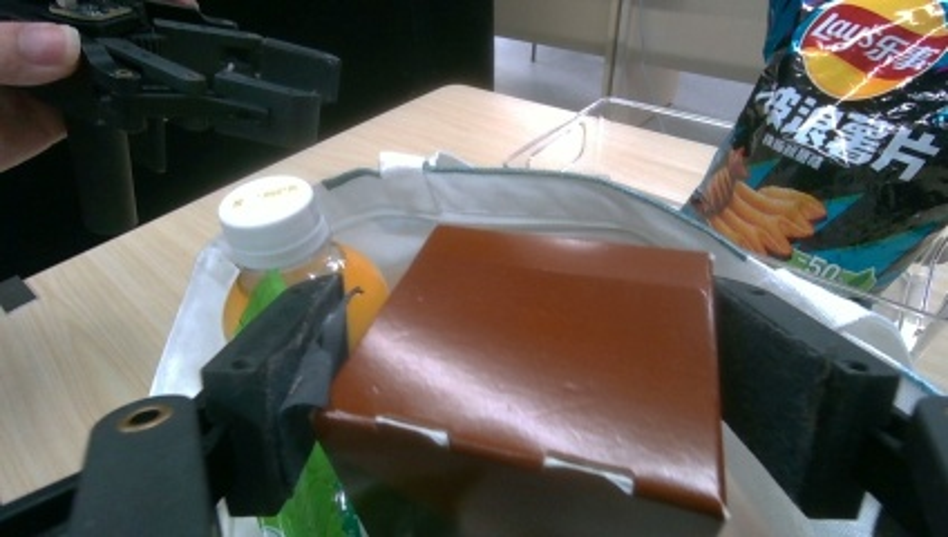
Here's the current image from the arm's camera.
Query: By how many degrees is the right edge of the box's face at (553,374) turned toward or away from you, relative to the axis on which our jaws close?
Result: toward by 4 degrees
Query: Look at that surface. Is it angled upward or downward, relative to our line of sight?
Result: up
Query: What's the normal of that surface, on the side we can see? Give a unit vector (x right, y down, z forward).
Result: x=-0.07, y=-0.81, z=-0.59
